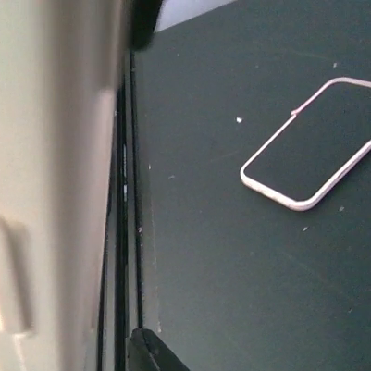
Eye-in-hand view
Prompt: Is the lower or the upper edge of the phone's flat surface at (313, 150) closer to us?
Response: Lower

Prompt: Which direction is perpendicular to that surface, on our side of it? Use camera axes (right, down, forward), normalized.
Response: x=-0.23, y=-0.59, z=-0.77

